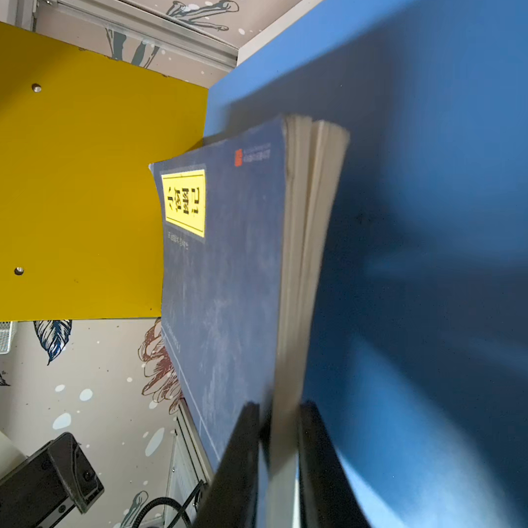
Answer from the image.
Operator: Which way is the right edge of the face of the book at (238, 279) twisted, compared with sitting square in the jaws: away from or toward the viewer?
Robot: Toward the viewer
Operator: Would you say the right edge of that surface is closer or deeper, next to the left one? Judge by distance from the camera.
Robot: Closer
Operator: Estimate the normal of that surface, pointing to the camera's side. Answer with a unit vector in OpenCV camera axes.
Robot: x=-0.91, y=0.04, z=-0.42
